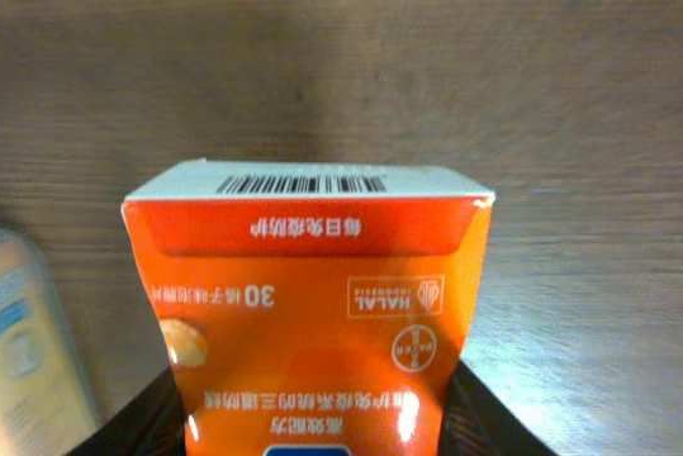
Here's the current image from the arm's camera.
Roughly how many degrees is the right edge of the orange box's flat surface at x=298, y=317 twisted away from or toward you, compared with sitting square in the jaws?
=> toward by 1 degree
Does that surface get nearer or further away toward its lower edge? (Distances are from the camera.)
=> further away
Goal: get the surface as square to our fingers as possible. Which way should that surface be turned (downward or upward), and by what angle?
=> turn it down by 13 degrees
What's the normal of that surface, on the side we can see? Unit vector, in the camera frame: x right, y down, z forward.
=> x=0.09, y=0.20, z=-0.98
